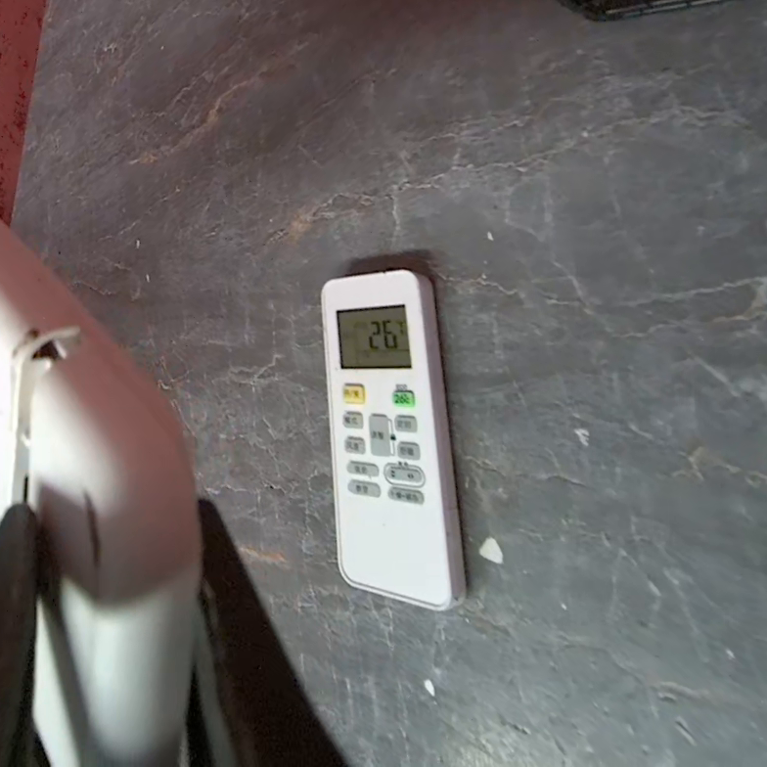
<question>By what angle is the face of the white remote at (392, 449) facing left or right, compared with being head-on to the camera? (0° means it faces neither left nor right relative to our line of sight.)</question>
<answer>left by 33°</answer>
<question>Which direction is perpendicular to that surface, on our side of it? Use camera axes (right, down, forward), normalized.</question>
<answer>(-0.55, -0.01, -0.83)</answer>
